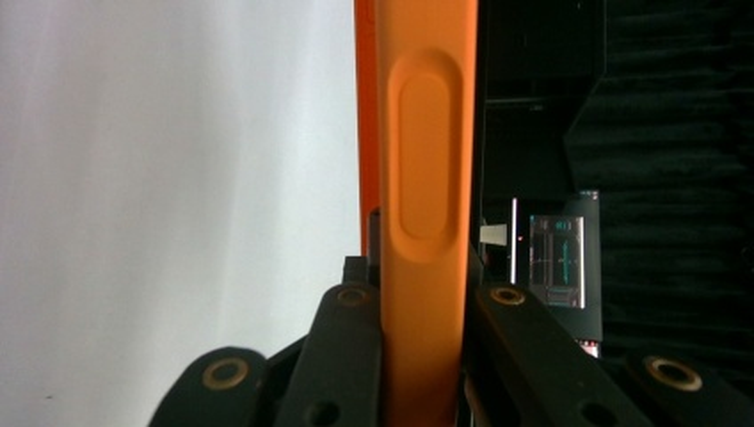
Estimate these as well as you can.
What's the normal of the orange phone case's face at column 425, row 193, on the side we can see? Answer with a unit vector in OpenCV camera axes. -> (-0.04, 0.29, -0.96)
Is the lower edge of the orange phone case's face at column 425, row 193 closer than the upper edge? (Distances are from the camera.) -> No
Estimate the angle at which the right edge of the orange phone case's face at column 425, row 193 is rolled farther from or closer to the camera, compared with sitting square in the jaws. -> Closer by 3°
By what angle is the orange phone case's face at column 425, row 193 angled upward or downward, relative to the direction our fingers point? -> Up by 1°
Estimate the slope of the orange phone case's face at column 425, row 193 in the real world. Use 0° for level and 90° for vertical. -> 77°
